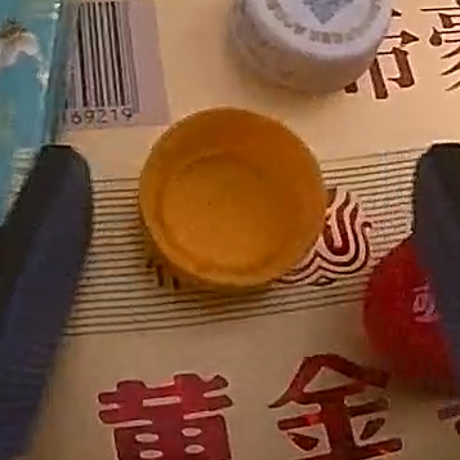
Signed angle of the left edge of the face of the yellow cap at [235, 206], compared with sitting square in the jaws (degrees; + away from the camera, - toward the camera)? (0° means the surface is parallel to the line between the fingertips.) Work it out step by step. Normal (right, down, forward): (0.01, -0.04, -1.00)
Line between the fingertips: (1.00, 0.01, -0.02)
Result: -2
